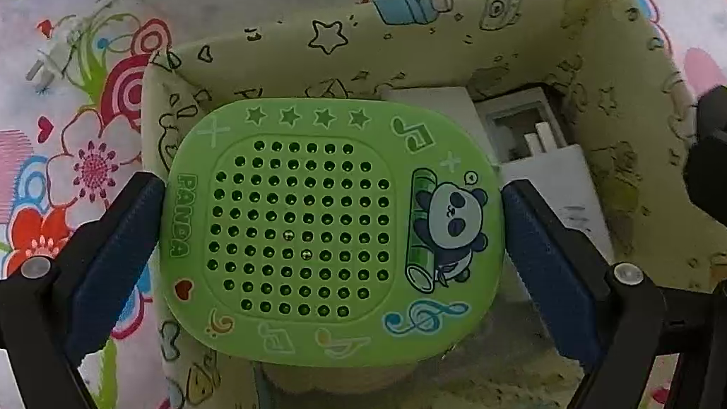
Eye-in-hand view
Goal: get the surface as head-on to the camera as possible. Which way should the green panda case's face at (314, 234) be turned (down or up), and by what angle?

Turn it 5 degrees down

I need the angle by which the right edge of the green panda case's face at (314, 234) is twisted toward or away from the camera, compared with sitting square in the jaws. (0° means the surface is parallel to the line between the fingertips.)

2 degrees toward the camera

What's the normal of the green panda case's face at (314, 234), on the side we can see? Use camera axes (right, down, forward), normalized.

[0.06, -0.16, -0.98]

